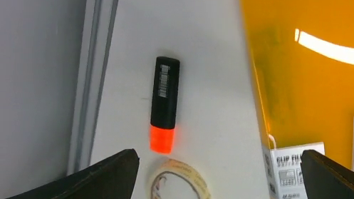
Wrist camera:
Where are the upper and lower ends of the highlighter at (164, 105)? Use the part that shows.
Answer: (168, 57) and (160, 153)
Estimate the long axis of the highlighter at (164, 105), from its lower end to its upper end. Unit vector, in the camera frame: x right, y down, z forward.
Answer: x=0.10, y=-0.93, z=-0.34
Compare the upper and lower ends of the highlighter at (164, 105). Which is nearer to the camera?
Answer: upper
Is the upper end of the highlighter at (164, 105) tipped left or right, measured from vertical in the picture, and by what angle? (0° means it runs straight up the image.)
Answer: right by 5 degrees
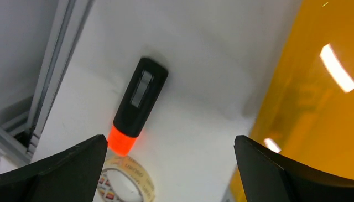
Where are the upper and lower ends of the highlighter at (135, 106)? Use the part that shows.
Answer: (156, 61) and (114, 152)
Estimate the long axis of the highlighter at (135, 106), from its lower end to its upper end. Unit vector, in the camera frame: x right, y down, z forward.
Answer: x=0.44, y=-0.72, z=-0.54
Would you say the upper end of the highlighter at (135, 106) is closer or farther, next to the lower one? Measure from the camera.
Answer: closer
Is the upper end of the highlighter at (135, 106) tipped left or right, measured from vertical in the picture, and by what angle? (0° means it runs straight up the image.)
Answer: right by 25 degrees
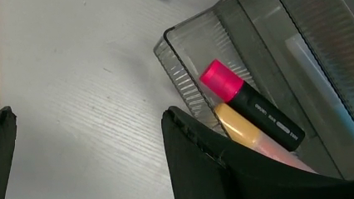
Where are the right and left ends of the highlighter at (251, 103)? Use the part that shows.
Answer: (300, 143) and (207, 68)
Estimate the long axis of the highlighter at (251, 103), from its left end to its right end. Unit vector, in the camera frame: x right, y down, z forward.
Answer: x=0.75, y=0.62, z=0.21
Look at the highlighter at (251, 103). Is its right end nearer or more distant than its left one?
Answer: more distant
